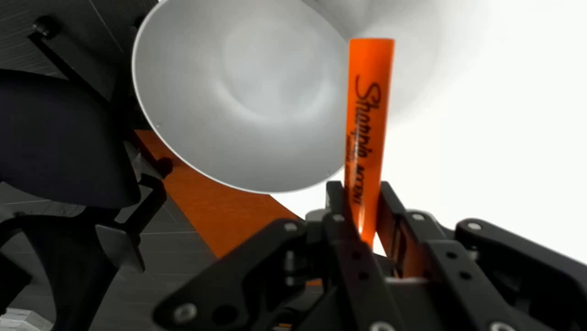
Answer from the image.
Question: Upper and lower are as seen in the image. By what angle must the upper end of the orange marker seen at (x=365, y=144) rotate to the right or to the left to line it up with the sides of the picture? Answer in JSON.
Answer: {"turn": "left", "degrees": 1}

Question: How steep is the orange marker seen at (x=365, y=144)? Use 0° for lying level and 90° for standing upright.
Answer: 19 degrees

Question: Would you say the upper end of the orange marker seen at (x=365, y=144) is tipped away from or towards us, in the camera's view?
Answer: towards

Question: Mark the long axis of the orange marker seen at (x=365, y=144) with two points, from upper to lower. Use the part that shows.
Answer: (x=367, y=38) and (x=362, y=247)

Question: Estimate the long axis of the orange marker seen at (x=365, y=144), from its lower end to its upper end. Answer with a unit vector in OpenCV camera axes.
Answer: [-0.06, -0.92, -0.38]

